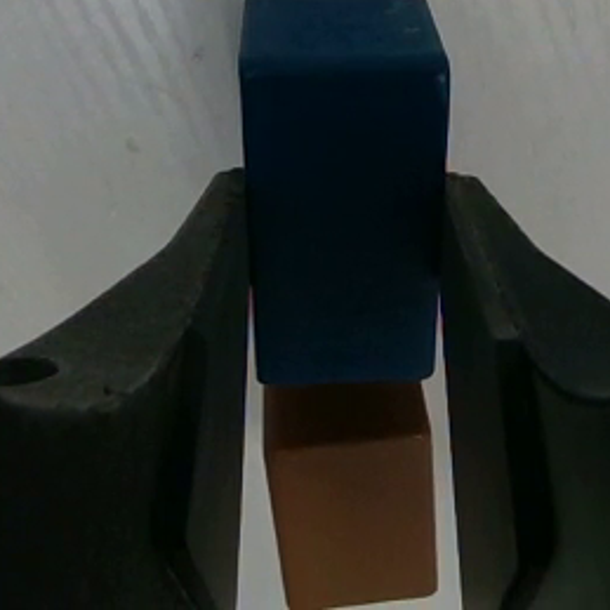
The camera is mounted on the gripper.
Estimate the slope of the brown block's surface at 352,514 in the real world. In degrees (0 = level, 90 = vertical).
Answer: 5°
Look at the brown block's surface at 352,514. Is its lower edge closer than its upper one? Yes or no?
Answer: no
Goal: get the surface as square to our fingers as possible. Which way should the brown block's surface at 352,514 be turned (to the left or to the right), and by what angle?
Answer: turn it 1° to the left
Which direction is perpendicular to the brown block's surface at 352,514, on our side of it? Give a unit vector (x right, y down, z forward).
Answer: x=-0.04, y=0.59, z=-0.81
